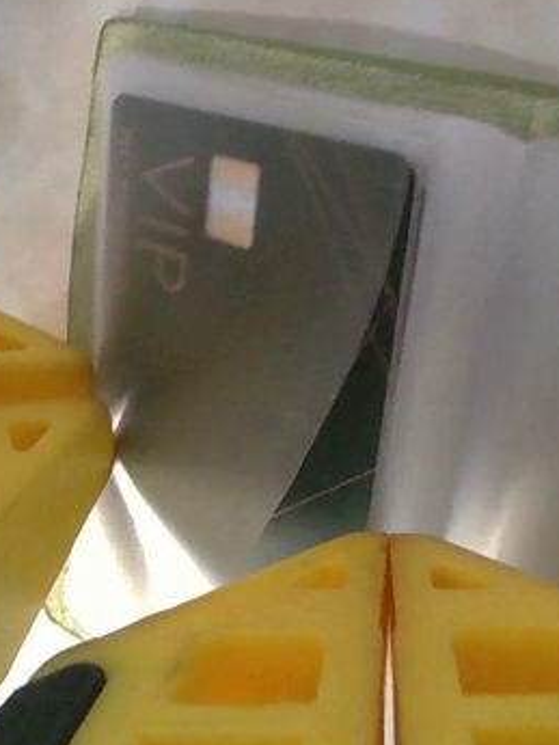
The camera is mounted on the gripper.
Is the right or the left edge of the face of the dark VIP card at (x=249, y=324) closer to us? right
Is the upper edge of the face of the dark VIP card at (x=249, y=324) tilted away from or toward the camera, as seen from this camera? toward
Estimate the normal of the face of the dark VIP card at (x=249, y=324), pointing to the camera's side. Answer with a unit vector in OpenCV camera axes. x=-0.65, y=0.23, z=-0.72
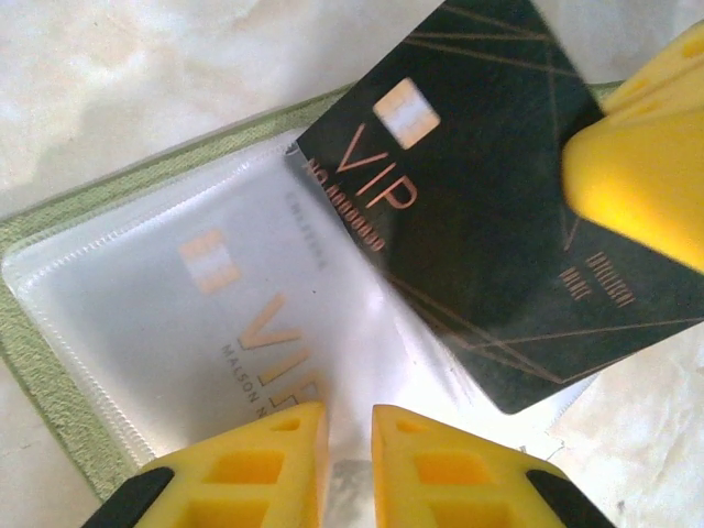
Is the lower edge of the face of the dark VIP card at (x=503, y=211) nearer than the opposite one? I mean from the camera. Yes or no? no
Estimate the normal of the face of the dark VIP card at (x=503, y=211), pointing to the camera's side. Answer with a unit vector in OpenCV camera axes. x=-0.21, y=0.31, z=-0.93
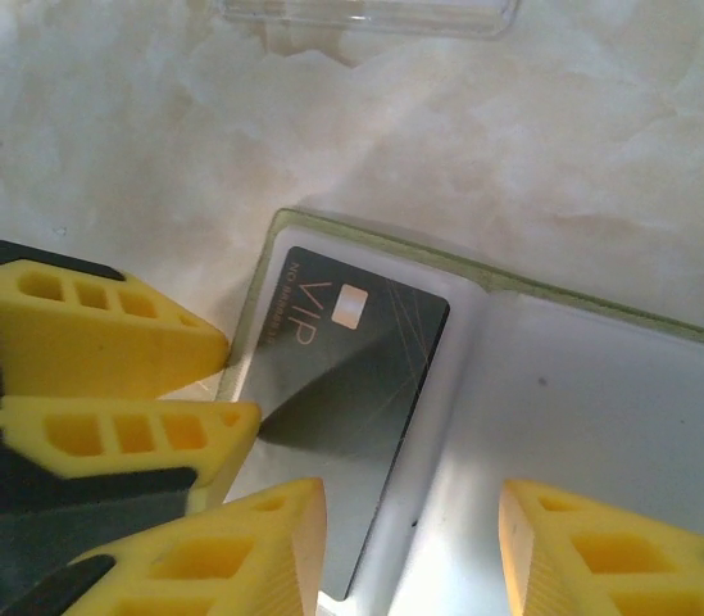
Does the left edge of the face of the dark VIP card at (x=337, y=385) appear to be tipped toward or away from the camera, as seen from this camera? away
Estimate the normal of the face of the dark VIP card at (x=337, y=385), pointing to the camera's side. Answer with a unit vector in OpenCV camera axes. x=-0.45, y=-0.12, z=-0.89
